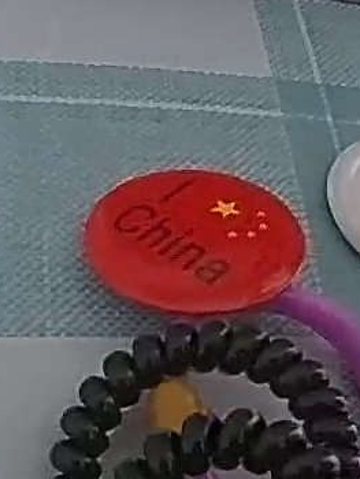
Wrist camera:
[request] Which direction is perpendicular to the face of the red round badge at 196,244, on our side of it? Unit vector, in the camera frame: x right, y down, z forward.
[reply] [0.09, -0.67, -0.74]
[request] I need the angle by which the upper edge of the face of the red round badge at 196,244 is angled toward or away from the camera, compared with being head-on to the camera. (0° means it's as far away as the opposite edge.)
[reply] away from the camera by 42°
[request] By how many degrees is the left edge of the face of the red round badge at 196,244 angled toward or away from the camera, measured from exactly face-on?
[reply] toward the camera by 8°
